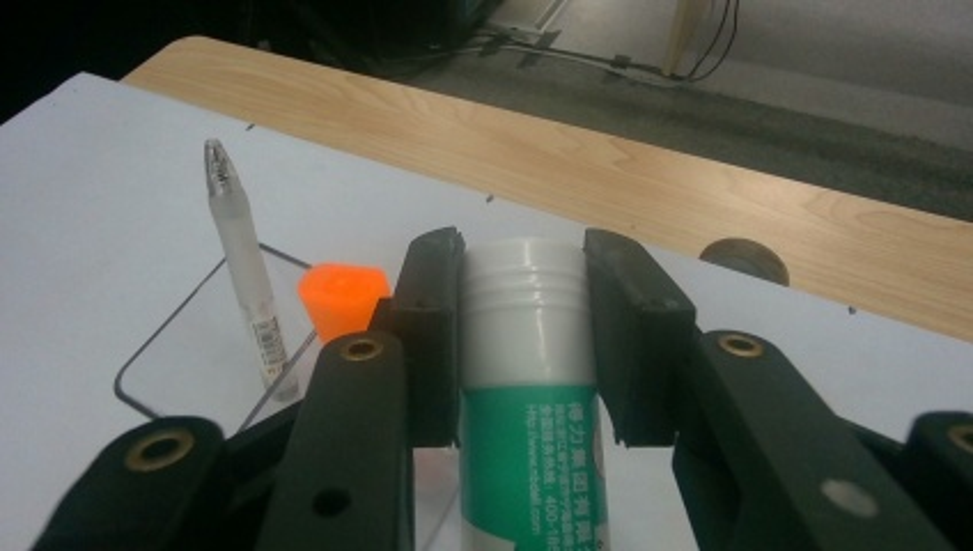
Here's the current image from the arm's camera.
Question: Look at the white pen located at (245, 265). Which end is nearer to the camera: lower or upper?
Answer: upper

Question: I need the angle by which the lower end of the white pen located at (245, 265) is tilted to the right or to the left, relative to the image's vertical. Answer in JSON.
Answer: {"direction": "right", "degrees": 16}

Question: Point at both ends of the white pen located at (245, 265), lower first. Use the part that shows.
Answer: (280, 382) and (209, 140)

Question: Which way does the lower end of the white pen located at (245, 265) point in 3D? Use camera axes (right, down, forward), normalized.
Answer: x=0.04, y=0.88, z=0.47

